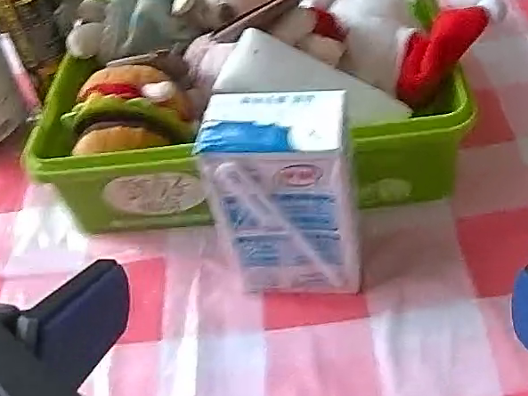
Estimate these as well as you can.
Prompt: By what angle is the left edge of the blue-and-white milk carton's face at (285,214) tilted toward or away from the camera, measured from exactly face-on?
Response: 7° away

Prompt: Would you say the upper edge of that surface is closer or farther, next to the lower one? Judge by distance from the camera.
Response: closer

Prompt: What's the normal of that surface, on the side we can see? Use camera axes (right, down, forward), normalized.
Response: x=-0.10, y=0.73, z=-0.68

